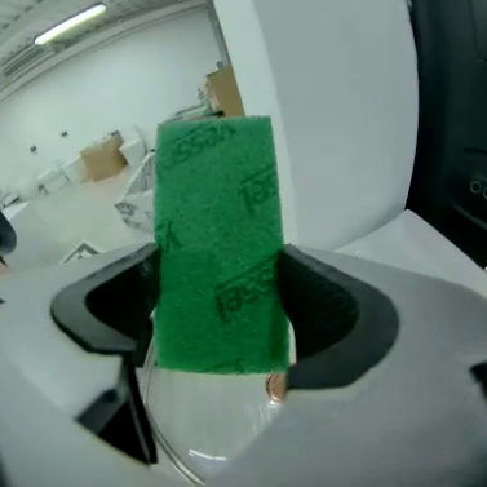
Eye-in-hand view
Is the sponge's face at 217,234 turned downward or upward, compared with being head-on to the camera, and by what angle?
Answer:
Down by 12 degrees.
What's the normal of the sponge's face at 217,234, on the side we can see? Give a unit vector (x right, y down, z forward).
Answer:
[0.10, 0.25, -0.96]
